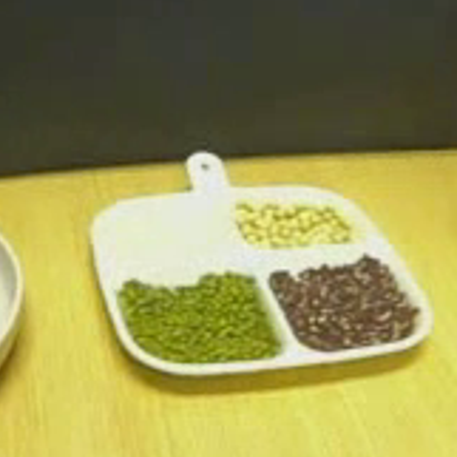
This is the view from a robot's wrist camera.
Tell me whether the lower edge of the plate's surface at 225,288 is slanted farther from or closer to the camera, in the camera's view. Closer to the camera
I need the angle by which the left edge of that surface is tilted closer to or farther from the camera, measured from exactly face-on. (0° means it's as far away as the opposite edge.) Closer to the camera by 3°
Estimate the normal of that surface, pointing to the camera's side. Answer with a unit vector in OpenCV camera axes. (0.03, -0.82, -0.58)
